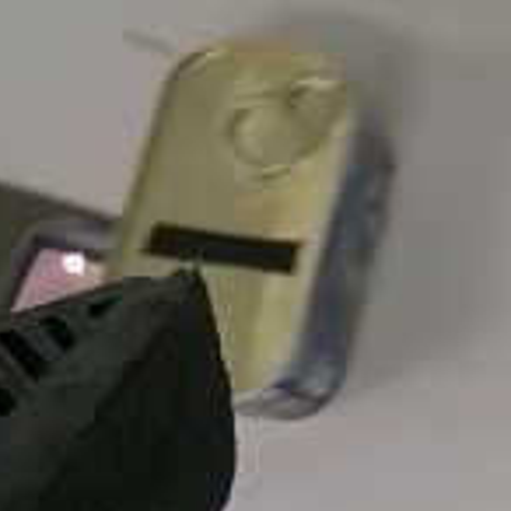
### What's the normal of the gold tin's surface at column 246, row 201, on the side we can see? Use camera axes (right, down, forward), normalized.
x=-0.36, y=-0.29, z=-0.89

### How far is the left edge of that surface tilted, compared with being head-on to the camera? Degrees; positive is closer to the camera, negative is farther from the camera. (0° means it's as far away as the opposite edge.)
-22

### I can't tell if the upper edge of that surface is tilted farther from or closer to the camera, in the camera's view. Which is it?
Farther.

